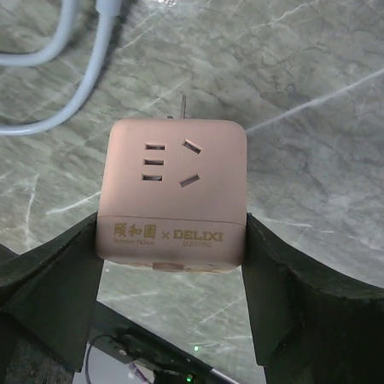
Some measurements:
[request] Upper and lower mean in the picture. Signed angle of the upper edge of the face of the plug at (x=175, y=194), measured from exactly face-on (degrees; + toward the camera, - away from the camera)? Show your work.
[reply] Normal (right, down, forward): [-0.02, -0.28, -0.96]
Result: -16
